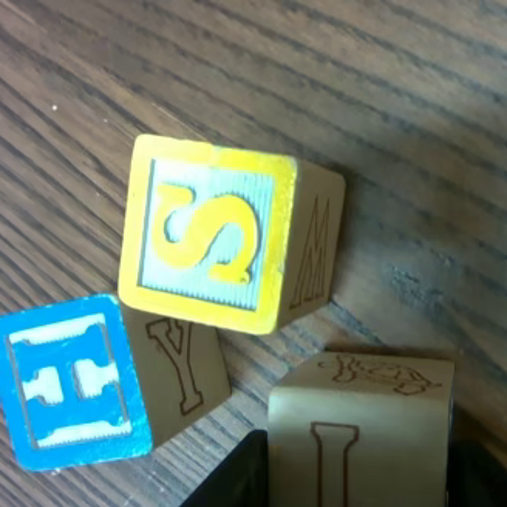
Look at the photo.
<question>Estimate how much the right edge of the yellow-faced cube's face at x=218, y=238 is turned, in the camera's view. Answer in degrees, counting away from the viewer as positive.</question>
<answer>-28</answer>
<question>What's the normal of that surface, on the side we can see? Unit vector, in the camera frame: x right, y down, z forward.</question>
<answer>x=-0.41, y=0.04, z=-0.91</answer>
